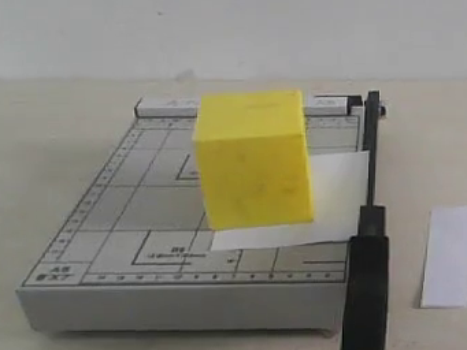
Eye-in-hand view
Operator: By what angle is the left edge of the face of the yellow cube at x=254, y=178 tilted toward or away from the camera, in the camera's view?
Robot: 1° away from the camera
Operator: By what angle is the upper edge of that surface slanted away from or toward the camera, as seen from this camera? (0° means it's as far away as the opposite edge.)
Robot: 31° toward the camera
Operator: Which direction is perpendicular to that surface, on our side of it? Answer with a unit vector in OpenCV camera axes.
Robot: [-0.04, 0.52, -0.85]
